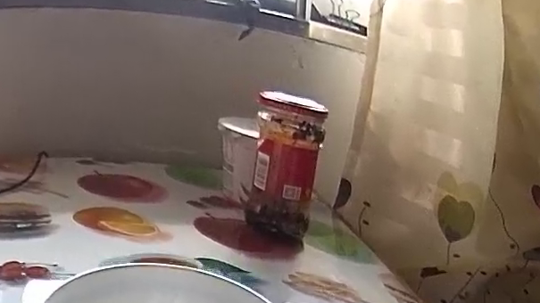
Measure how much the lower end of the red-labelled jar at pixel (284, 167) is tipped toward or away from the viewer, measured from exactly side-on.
away from the viewer by 13°
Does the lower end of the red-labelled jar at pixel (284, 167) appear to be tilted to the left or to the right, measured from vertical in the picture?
to the left
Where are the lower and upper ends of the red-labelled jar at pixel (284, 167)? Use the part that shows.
(270, 239) and (295, 95)
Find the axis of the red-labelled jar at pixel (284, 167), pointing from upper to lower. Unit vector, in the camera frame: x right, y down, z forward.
(-0.20, 0.96, 0.20)
